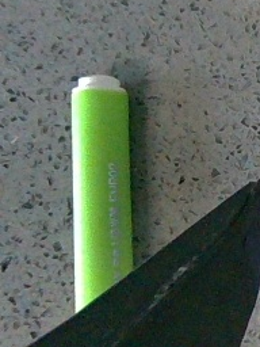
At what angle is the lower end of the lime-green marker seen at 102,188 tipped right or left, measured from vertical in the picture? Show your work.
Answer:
Ends: lower 106,305; upper 98,76
Result: 2° right
